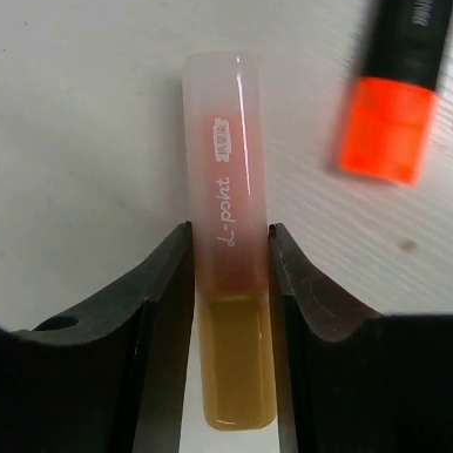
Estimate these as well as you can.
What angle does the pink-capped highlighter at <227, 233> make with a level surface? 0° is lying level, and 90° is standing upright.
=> 7°
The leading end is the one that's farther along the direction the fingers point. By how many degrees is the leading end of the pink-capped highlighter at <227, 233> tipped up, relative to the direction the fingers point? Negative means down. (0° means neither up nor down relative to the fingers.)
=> 37
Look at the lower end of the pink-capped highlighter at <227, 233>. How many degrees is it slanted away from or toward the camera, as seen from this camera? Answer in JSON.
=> {"direction": "away", "degrees": 5}
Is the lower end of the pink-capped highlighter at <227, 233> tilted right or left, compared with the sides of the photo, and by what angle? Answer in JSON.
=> {"direction": "right", "degrees": 4}
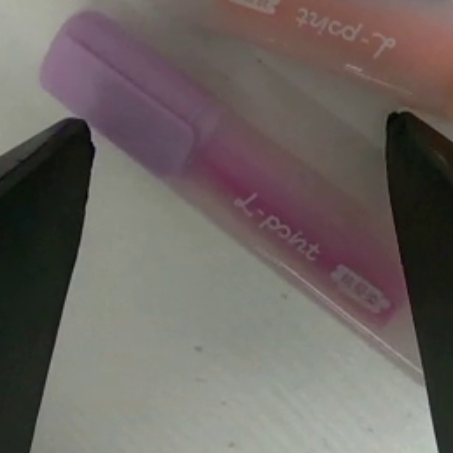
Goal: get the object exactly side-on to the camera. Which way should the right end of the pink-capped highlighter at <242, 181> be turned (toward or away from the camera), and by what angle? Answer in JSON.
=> {"turn": "away", "degrees": 3}
